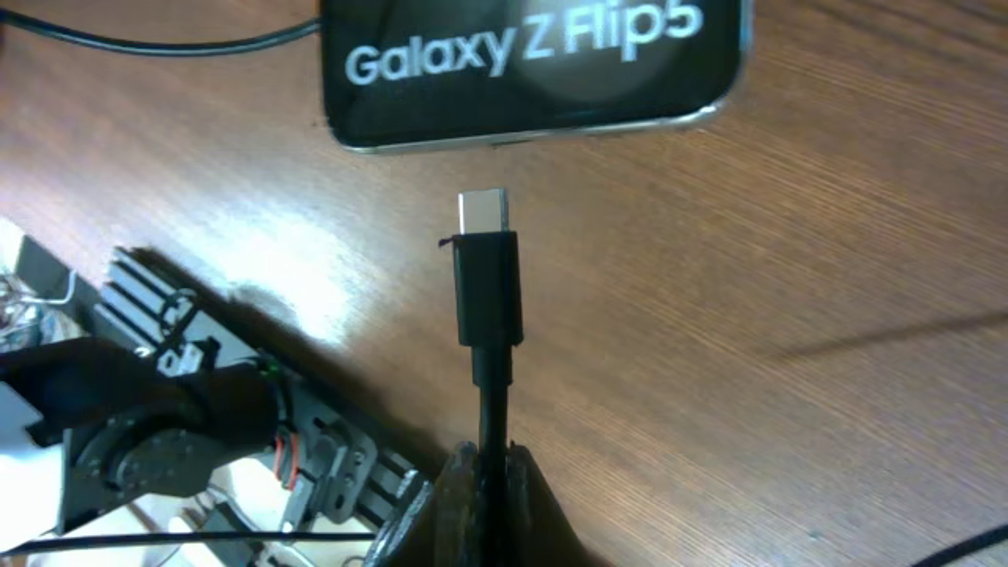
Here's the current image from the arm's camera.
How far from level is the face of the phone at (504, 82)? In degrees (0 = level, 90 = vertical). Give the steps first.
Normal (right, down, forward): [-0.28, 0.12, -0.95]
Up: [-0.35, 0.01, -0.94]
Result: 8 degrees

